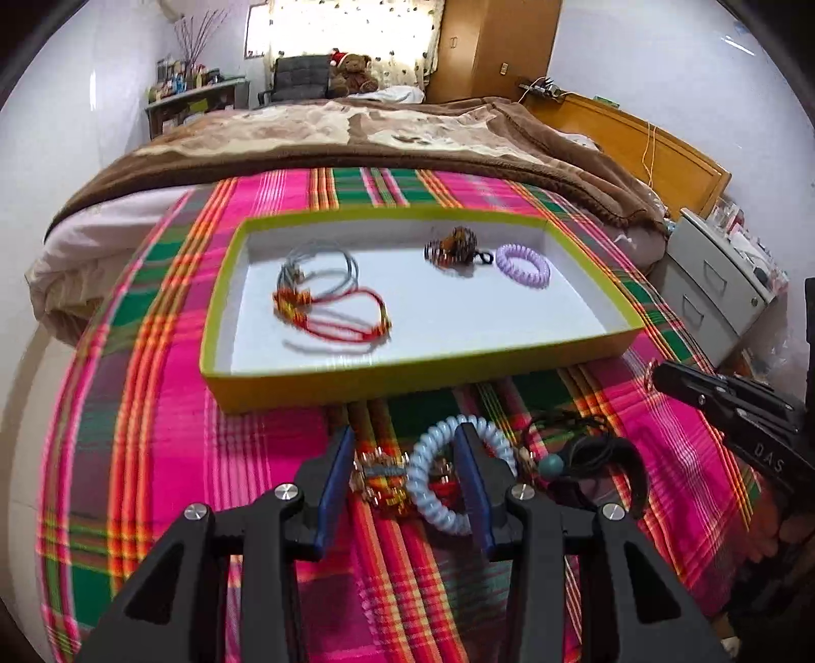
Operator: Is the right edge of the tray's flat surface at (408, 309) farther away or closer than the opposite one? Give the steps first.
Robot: Normal (right, down, forward): [0.14, -0.67, -0.73]
Result: farther away
